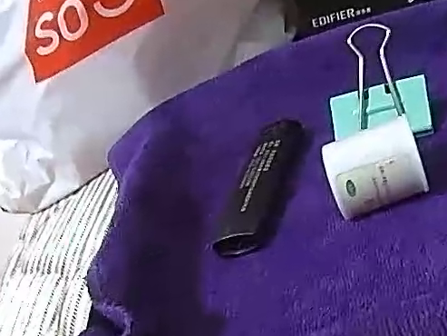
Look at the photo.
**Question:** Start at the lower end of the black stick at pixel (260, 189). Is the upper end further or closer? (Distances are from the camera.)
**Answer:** Further.

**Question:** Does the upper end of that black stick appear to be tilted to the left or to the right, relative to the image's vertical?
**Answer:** To the right.

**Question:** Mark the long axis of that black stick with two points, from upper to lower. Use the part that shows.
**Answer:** (290, 118) and (235, 262)

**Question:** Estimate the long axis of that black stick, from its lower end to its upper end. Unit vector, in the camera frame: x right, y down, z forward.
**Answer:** (0.28, -0.59, 0.76)

